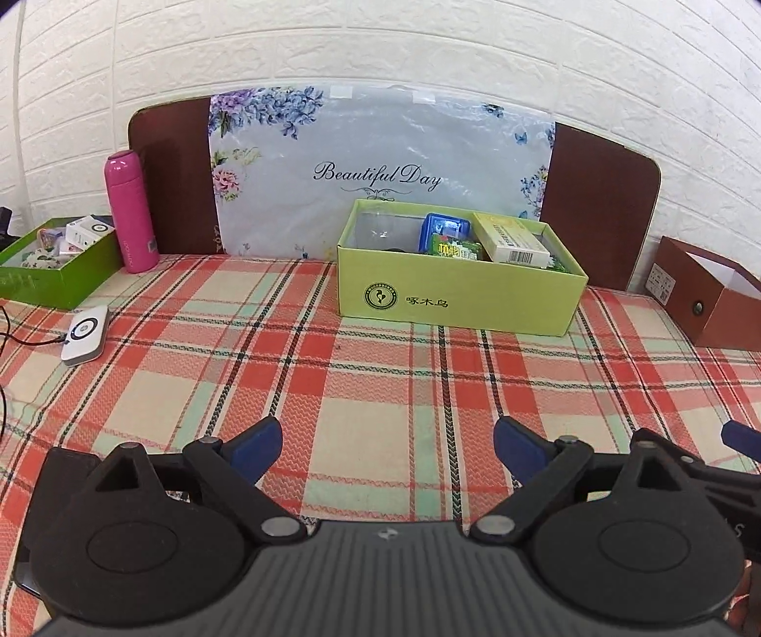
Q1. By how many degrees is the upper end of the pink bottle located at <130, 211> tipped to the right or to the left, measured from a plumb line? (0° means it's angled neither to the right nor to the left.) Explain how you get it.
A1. Ends: upper <121, 151>; lower <143, 271>
Axis, lower to upper (right, down, forward): x=0.09, y=-0.80, z=-0.60
Up: x=0.07, y=-0.80, z=-0.60
Result: Right by 1 deg.

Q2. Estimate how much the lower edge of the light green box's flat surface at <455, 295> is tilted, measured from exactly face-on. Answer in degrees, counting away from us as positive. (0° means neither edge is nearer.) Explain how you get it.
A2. Normal (right, down, forward): x=-0.07, y=0.61, z=-0.79
Result: 34

